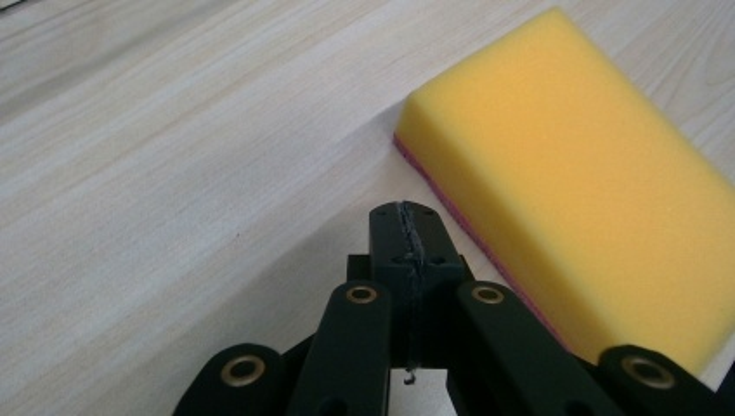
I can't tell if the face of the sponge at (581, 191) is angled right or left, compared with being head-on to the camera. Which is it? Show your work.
Normal (right, down, forward): x=0.15, y=-0.28, z=-0.95
Result: Right
